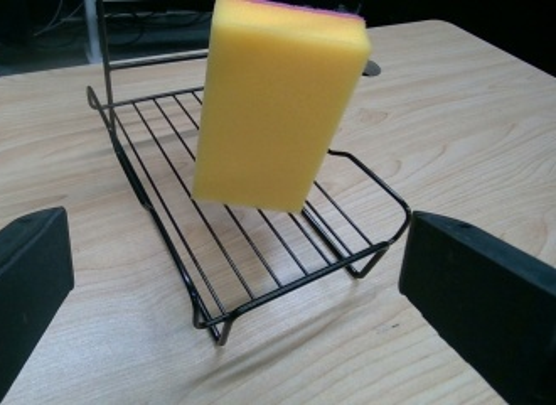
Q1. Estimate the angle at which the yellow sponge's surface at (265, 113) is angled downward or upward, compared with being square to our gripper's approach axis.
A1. 28° down

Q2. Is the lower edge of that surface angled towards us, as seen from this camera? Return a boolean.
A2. false

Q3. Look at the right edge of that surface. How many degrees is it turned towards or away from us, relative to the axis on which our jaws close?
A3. 5° towards

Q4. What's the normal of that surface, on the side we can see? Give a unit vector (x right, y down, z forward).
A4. (0.07, 0.71, -0.70)

